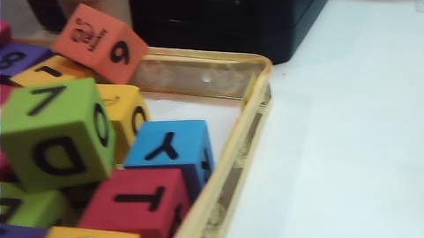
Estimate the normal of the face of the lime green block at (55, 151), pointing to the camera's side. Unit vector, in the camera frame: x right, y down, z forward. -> [0.01, 0.57, -0.82]
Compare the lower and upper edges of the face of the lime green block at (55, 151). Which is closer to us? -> The upper edge
